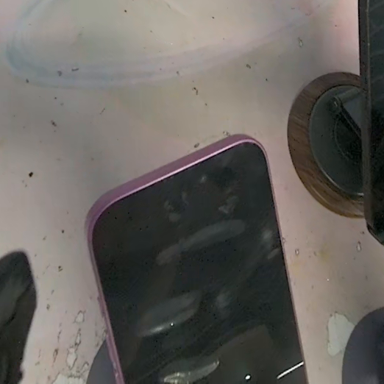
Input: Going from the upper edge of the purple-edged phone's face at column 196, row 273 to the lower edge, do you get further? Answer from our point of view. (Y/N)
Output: Y
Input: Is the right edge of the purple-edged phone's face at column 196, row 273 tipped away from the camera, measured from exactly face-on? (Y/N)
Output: Y
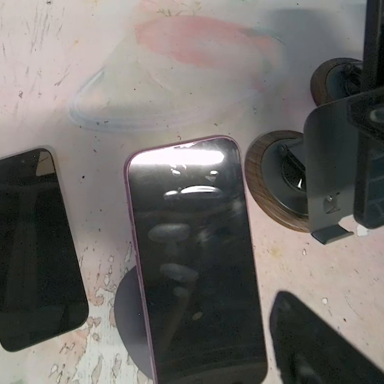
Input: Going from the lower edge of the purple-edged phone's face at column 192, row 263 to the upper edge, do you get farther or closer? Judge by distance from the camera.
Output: Closer.
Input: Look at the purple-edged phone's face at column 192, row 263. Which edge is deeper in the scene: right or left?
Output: The right edge.
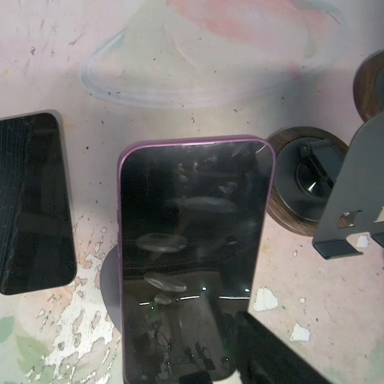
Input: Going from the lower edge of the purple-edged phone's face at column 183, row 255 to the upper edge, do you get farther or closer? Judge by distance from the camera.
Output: Closer.
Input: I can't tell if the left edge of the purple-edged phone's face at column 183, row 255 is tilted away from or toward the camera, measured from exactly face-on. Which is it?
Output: Toward the camera.
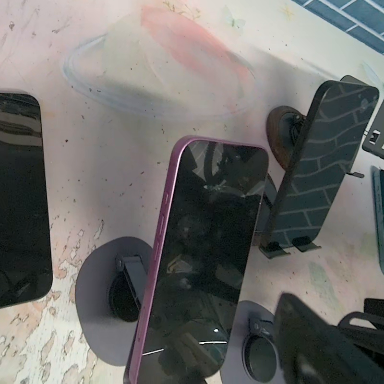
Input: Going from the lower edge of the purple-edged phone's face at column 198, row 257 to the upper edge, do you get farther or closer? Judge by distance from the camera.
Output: Closer.
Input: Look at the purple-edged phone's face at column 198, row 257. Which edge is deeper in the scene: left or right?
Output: The right edge.
